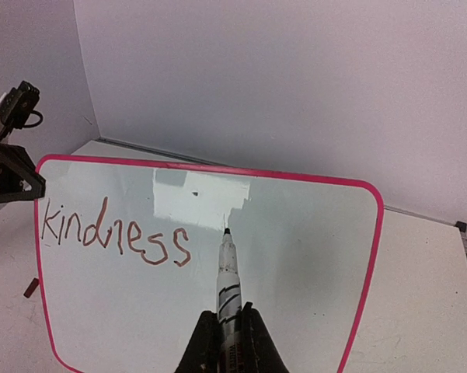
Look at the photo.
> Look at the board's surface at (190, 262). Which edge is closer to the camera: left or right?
The right edge
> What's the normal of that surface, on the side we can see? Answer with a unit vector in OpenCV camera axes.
x=-0.10, y=0.04, z=-0.99
